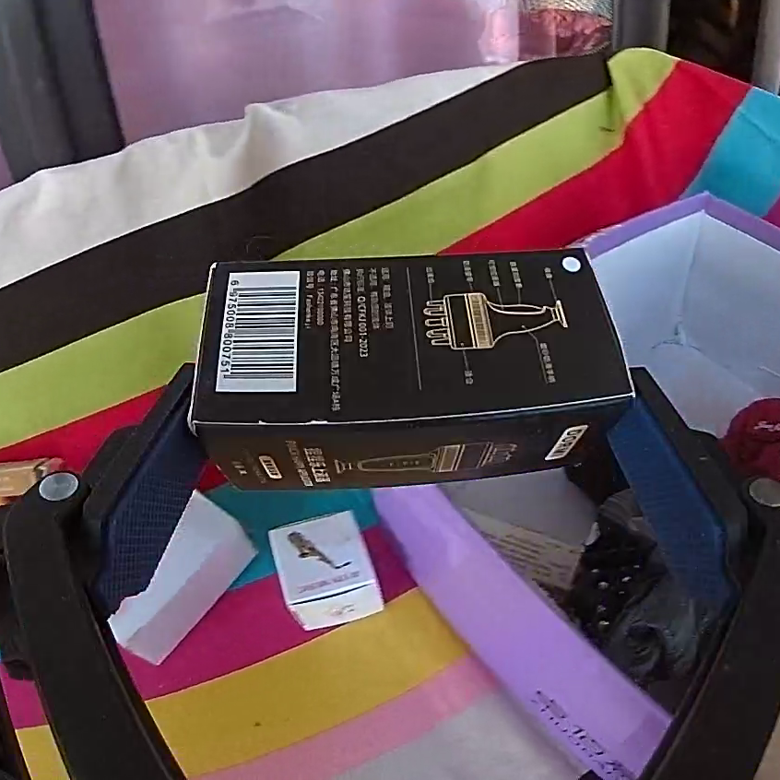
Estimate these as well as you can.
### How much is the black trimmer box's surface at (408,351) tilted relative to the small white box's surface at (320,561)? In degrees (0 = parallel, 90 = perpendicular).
18°

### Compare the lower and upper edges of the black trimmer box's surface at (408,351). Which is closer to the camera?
the lower edge

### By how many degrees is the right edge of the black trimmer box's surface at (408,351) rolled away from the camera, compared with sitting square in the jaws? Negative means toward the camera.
2

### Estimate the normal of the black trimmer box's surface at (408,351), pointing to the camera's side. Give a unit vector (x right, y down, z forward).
(0.02, -0.41, -0.91)

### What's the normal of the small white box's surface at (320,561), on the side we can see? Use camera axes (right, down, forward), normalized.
(-0.09, -0.65, -0.75)

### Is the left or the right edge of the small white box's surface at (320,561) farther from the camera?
the left edge

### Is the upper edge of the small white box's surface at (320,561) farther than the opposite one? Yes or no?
yes

